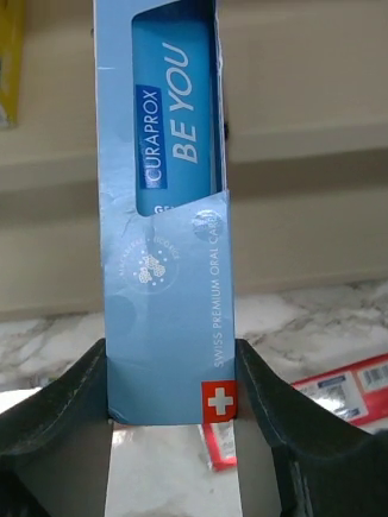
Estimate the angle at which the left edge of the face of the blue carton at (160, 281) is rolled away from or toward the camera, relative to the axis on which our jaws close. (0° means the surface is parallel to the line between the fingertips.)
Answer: Toward by 1 degree
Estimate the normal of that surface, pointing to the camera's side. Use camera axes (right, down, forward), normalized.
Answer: (0.01, -0.13, -0.99)
